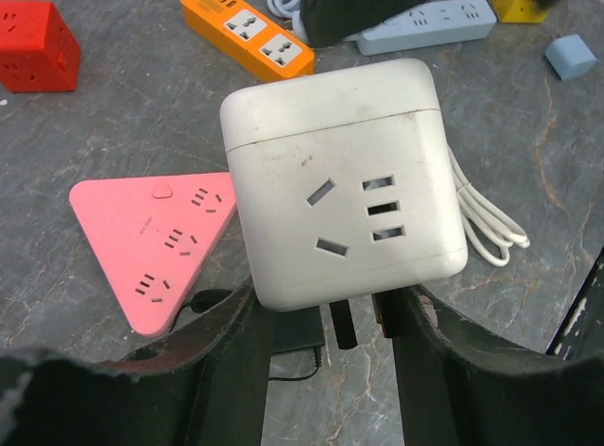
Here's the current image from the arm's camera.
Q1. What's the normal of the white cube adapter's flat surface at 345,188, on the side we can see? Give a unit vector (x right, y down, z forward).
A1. x=-0.05, y=0.00, z=-1.00

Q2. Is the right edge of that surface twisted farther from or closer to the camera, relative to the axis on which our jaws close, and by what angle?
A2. 2 degrees farther.

